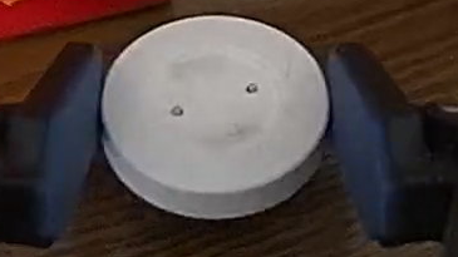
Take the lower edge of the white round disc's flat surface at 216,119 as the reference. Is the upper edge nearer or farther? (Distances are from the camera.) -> farther
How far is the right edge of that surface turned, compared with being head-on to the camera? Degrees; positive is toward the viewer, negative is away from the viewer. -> 0
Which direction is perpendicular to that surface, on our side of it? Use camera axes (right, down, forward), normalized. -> (0.01, -0.55, -0.84)
